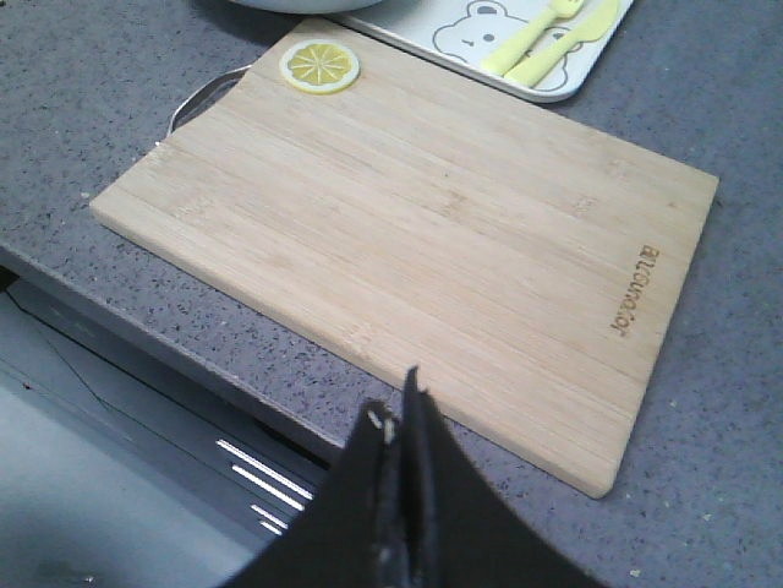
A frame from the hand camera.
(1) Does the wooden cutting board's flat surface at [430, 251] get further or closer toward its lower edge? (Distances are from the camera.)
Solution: Closer.
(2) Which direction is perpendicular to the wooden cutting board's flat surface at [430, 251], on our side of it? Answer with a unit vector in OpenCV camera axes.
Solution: [0.06, -0.53, -0.85]
